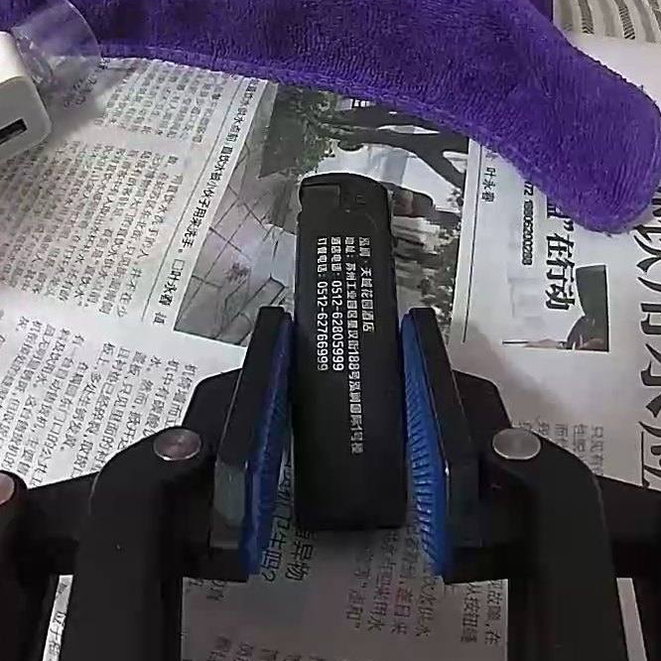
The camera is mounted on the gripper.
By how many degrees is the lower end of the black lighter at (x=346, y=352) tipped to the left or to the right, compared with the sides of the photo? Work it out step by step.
Ends: lower (x=349, y=531); upper (x=342, y=173)
Result: 1° right
